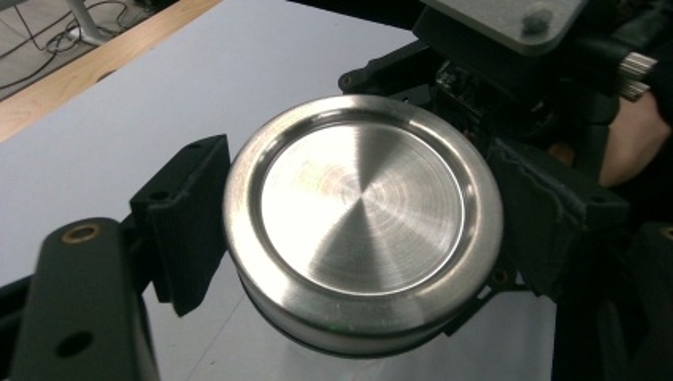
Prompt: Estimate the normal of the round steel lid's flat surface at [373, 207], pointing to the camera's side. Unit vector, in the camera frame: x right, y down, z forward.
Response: [0.01, -0.52, -0.85]

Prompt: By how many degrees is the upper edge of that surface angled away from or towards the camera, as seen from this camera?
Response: 29° away

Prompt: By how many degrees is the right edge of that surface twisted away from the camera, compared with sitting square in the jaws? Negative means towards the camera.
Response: 1

